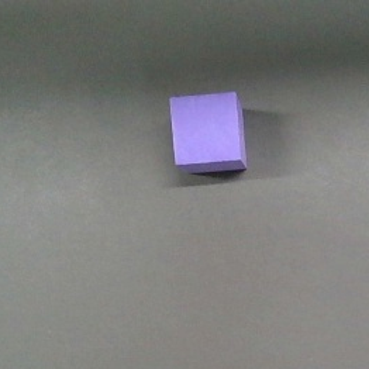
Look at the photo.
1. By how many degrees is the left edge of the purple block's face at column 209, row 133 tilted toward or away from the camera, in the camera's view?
away from the camera by 8 degrees
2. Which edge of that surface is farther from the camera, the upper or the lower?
the upper edge
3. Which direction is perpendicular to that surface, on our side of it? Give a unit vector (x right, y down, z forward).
(-0.18, -0.11, -0.98)
